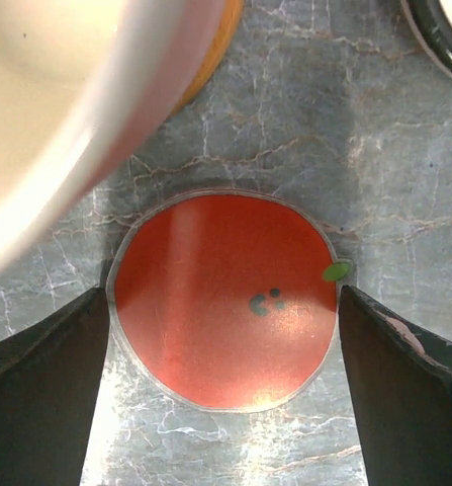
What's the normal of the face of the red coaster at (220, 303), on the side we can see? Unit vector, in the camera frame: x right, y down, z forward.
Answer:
x=-0.02, y=0.37, z=-0.93
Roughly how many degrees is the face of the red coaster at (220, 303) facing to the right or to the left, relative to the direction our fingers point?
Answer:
1 degree left.
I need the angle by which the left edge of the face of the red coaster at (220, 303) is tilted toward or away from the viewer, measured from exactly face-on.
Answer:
2 degrees away.
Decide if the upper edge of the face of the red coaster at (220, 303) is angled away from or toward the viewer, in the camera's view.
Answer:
Toward.
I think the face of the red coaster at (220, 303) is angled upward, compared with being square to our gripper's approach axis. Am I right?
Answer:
Yes.
